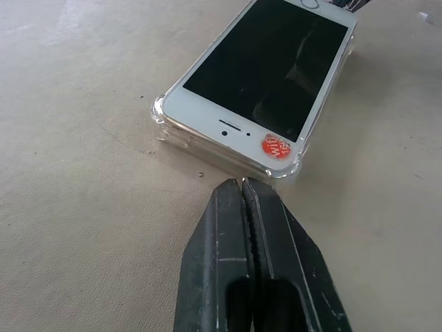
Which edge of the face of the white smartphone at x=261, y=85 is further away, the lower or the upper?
upper

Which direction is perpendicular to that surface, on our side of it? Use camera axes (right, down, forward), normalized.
(0.12, -0.46, -0.88)

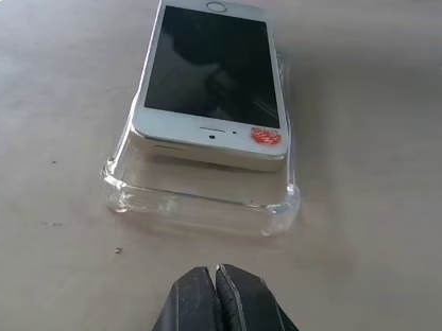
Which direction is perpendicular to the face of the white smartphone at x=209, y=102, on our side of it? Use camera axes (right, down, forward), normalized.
(0.18, -0.74, -0.65)

